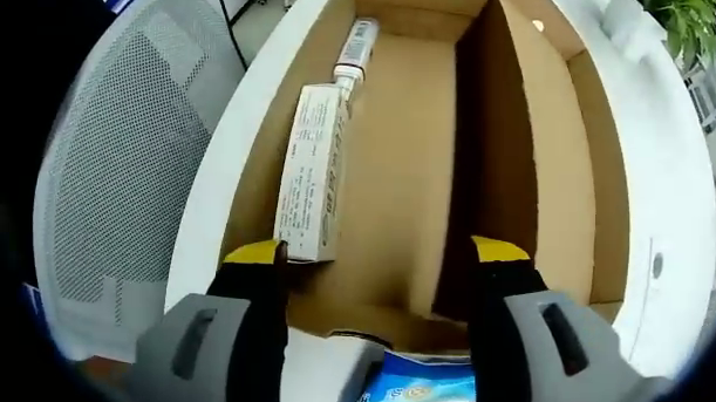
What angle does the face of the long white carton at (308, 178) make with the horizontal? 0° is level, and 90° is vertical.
5°
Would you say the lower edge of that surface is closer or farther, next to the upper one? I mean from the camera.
closer
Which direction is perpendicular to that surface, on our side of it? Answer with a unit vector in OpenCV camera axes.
[0.00, -0.21, -0.98]
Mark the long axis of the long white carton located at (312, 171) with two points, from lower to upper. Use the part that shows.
(302, 262) and (327, 80)
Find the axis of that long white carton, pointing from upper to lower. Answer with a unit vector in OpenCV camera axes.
[-0.06, 0.98, -0.20]
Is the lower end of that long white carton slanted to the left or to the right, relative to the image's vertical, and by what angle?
to the left by 8°
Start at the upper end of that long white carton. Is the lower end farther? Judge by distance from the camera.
nope
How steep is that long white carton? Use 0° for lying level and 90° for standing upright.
1°
